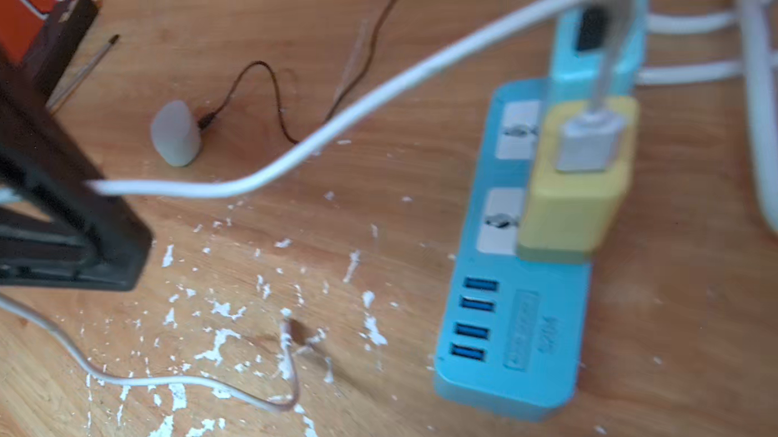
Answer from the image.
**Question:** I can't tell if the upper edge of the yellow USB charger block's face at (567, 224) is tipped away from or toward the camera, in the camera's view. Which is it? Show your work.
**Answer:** Normal (right, down, forward): [-0.18, 0.80, -0.58]
Result: Toward

